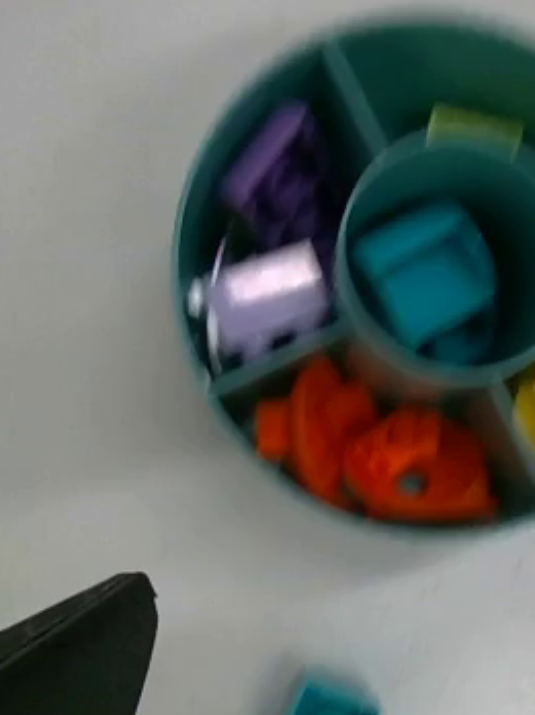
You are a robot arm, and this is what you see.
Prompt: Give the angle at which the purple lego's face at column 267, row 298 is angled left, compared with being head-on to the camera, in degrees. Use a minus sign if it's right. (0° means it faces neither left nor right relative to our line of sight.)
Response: 0

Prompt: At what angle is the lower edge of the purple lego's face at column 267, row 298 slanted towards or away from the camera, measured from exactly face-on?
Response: Towards the camera by 11°.

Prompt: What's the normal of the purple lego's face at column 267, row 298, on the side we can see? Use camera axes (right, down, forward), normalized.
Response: [0.01, -0.13, -0.99]

